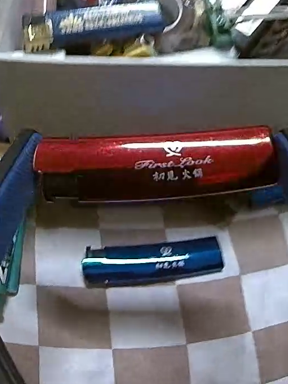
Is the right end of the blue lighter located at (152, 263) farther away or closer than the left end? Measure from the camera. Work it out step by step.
Ends: right (221, 252); left (81, 268)
Axis, left to right (right, down, forward): [0.98, -0.08, 0.16]
Result: Farther away
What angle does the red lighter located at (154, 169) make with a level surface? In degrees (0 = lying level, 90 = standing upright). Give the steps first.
Ends: right (275, 155); left (33, 172)
Axis, left to right (right, down, forward): [1.00, -0.06, -0.02]
Up: [0.11, -0.35, -0.93]
Result: 9°
